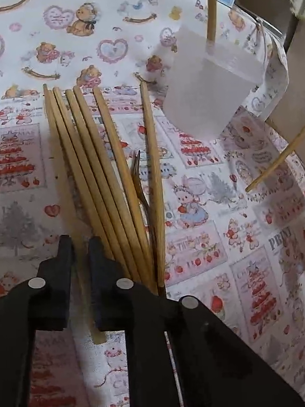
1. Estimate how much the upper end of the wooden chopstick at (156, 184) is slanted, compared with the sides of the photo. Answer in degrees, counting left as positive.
4
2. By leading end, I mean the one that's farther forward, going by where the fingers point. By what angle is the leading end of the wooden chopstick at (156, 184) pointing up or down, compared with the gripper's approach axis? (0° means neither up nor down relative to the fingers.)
up by 42°
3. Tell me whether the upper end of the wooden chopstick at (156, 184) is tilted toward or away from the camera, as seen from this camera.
away from the camera
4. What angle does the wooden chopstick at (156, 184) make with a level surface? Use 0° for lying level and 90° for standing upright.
0°
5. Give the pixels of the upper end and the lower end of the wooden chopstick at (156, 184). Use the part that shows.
(142, 81) and (158, 288)
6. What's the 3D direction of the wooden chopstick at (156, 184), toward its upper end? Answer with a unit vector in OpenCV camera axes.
x=-0.04, y=-0.87, z=0.49
